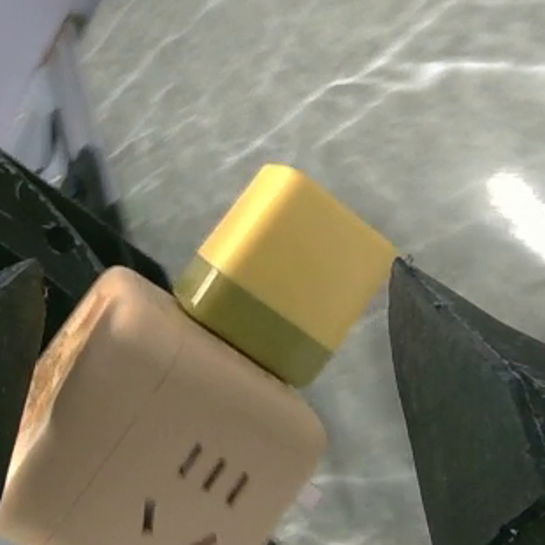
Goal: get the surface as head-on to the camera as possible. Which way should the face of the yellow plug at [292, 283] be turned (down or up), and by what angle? Turn it down by 3°
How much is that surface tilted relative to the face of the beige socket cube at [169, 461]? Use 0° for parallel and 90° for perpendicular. 13°
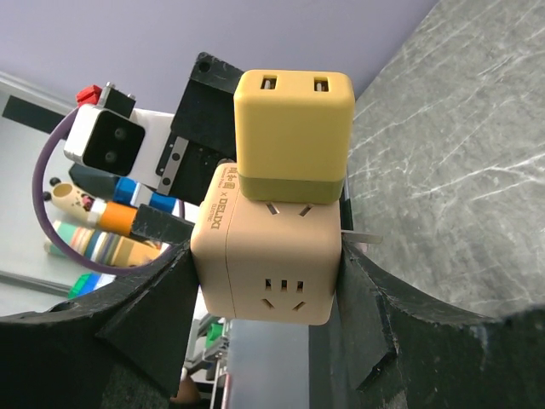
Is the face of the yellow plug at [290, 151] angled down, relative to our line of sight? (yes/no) Yes
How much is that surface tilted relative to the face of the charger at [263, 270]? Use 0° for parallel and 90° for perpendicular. 2°
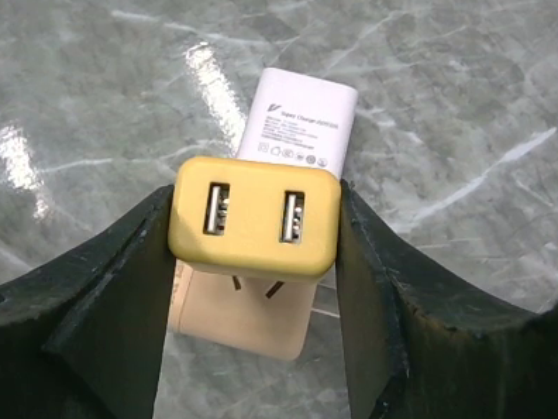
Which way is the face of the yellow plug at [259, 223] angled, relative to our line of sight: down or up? Up
